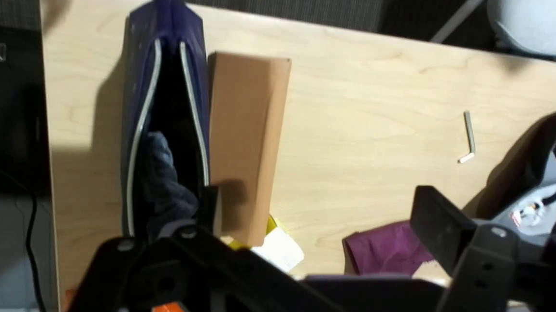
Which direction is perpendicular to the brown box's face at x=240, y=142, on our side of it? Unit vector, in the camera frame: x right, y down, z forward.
(-0.51, 0.18, -0.84)
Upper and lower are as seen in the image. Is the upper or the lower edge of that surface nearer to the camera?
Upper
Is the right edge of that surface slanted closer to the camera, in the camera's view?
Yep
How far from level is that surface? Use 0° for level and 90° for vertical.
49°
